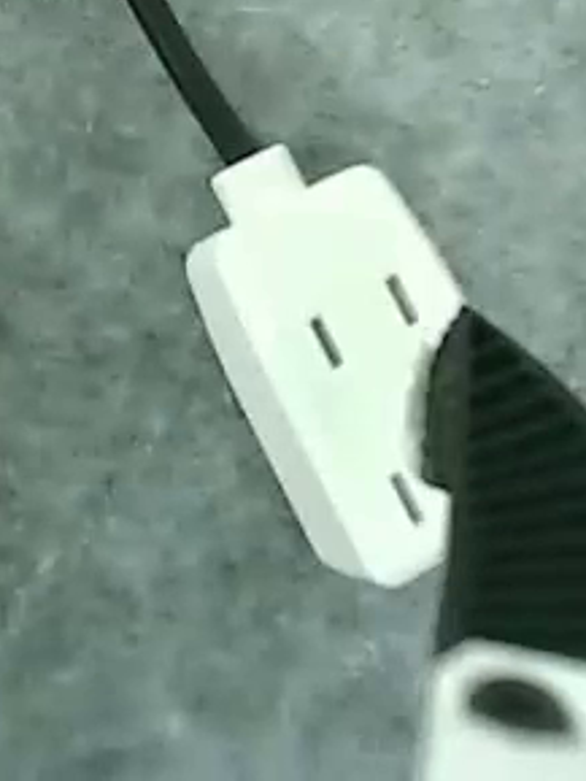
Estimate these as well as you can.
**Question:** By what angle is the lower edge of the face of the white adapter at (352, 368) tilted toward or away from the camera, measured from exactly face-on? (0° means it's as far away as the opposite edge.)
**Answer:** toward the camera by 1°

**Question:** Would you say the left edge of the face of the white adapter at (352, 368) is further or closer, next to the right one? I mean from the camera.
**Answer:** closer

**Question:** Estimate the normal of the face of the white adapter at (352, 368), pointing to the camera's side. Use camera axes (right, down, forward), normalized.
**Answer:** x=0.31, y=0.01, z=-0.95

